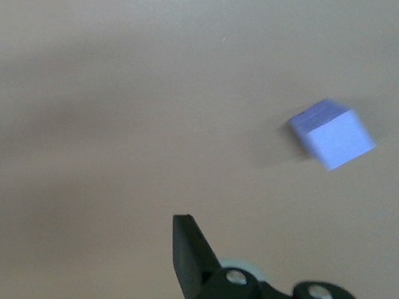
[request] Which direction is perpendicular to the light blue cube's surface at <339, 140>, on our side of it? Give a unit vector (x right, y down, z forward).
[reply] x=0.13, y=0.36, z=-0.92
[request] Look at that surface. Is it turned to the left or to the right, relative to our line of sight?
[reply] Right.
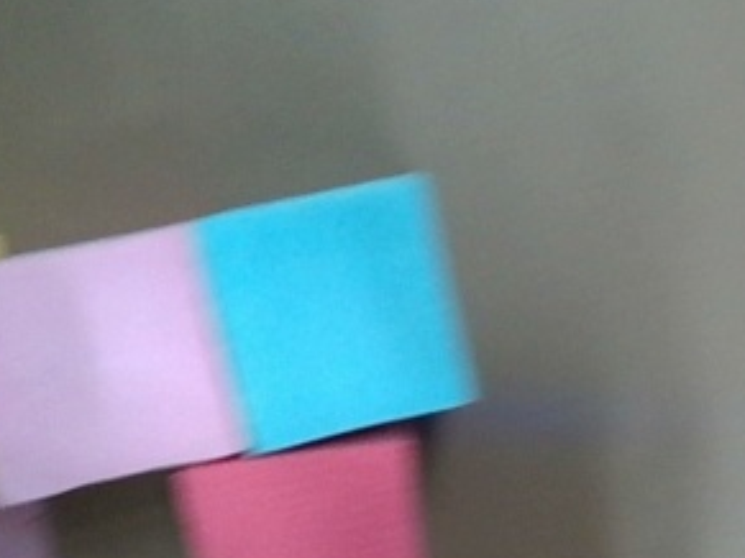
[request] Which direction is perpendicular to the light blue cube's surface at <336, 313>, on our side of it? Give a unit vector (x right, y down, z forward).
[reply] x=-0.01, y=0.07, z=-1.00
